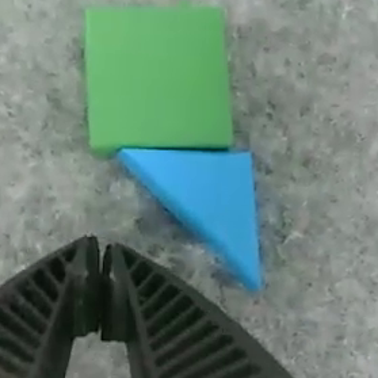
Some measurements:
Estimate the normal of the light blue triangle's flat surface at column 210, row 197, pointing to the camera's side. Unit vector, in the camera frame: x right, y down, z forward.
x=0.31, y=-0.11, z=-0.94
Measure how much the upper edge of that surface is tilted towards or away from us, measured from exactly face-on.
Away from us by 6 deg.
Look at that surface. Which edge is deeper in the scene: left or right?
The right edge.
